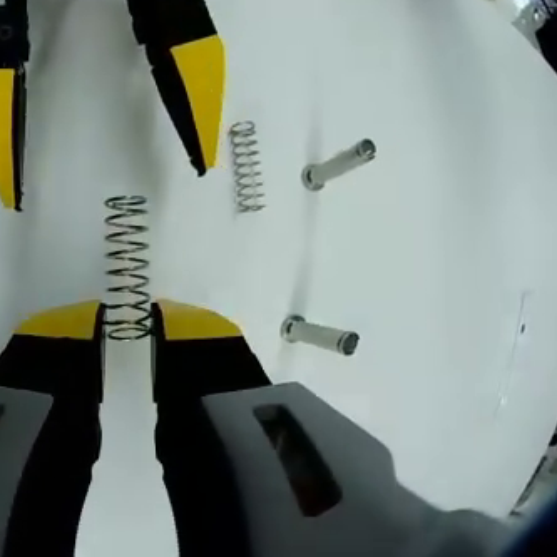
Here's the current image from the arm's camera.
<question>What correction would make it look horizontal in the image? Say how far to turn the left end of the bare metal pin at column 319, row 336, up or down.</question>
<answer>Turn it down by 15°</answer>
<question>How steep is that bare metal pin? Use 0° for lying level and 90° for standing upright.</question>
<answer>89°</answer>
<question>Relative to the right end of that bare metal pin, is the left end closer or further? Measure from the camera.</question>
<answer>Further</answer>
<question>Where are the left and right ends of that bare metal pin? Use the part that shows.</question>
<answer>column 281, row 325 and column 357, row 345</answer>
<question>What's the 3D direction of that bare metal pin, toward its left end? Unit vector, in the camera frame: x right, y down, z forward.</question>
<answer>[-0.45, -0.03, 0.89]</answer>
